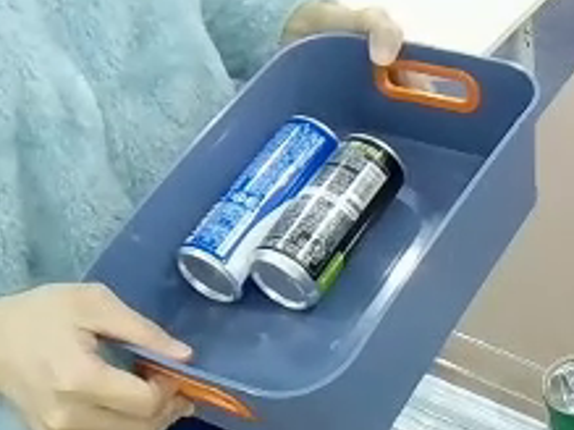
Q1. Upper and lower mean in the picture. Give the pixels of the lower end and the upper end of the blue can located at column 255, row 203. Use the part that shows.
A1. column 195, row 288 and column 317, row 120

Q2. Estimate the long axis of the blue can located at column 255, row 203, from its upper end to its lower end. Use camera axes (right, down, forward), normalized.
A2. (-0.52, 0.75, -0.42)

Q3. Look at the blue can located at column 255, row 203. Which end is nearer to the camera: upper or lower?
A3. lower

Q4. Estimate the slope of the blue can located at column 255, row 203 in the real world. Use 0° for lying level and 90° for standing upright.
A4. 6 degrees

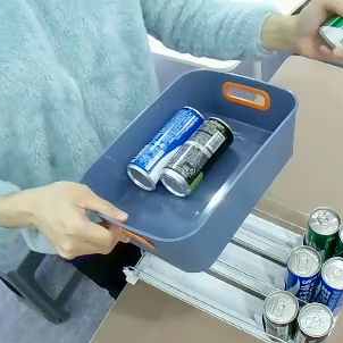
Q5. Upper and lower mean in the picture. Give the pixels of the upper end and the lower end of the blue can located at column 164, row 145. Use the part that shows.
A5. column 195, row 109 and column 133, row 182

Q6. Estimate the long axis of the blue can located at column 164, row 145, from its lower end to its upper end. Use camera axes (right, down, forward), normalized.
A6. (0.57, -0.71, 0.40)

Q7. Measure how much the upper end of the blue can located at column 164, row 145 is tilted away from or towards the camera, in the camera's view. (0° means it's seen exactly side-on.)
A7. away by 26 degrees

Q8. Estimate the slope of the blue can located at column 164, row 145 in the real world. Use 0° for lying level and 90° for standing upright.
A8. 1 degree

